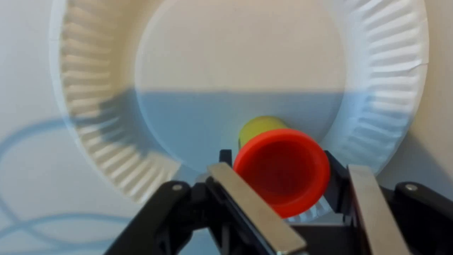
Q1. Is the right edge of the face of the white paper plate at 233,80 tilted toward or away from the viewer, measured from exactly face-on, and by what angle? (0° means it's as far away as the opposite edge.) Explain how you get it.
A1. Normal (right, down, forward): (0.00, 0.37, -0.93)
Result: Away by 1°.

